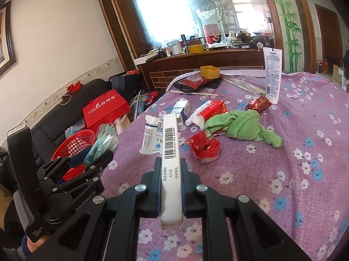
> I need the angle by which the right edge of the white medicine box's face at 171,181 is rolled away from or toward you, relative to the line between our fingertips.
0°
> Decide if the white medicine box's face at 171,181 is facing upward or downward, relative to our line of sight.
Upward
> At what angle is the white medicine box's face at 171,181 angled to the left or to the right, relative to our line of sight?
1° to the right
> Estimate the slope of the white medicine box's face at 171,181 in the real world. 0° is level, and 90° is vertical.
18°
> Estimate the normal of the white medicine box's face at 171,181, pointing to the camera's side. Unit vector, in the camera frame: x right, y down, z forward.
[0.03, -0.70, -0.71]
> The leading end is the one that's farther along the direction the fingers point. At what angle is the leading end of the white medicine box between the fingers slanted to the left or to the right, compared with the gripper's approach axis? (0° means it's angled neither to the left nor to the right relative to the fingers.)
1° to the left
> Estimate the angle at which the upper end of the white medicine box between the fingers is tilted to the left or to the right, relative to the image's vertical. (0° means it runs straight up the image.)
1° to the left
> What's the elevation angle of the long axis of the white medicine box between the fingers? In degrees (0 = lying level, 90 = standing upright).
8°
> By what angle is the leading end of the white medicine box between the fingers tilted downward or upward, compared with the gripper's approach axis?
29° upward
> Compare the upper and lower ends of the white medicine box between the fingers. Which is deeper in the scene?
The upper end
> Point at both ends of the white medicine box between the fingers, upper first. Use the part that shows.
169,113 and 171,228
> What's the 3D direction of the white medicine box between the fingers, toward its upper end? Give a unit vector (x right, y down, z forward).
[-0.04, -0.72, 0.70]
